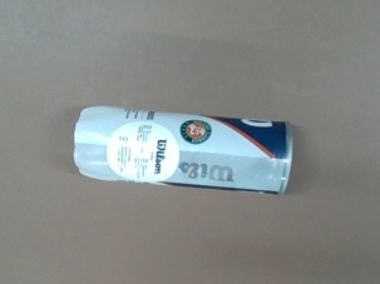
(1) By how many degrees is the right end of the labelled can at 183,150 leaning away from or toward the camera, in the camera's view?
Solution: Toward the camera by 2°.
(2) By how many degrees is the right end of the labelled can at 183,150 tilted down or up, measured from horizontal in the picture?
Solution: Down by 6°.
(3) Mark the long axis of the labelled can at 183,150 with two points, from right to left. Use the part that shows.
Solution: 291,162 and 74,138
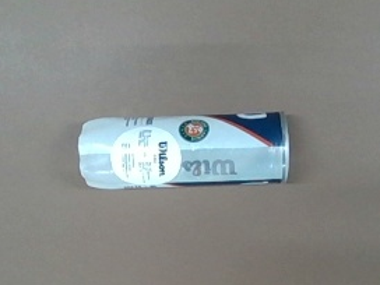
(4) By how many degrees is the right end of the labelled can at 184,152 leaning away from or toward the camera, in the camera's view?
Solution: Toward the camera by 3°.
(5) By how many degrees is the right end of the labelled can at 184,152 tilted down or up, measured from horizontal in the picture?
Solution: Up by 2°.
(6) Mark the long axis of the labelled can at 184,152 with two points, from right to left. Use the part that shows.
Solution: 288,148 and 79,156
